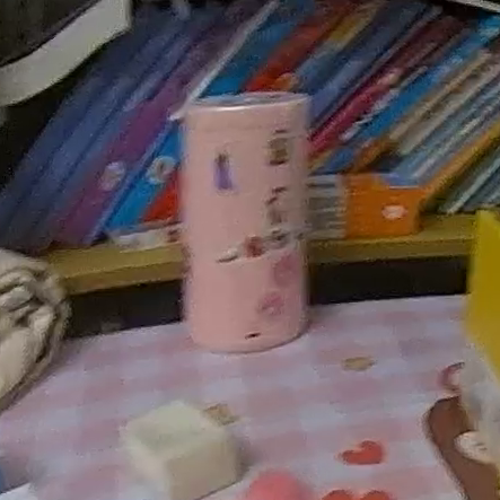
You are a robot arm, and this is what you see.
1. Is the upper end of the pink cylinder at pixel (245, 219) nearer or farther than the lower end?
nearer
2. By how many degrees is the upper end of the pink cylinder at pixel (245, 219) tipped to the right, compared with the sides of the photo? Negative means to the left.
1
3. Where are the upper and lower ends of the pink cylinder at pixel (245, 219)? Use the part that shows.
(252, 86) and (245, 353)
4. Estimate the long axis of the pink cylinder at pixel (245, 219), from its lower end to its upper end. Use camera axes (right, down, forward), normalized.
x=-0.02, y=-0.96, z=-0.27
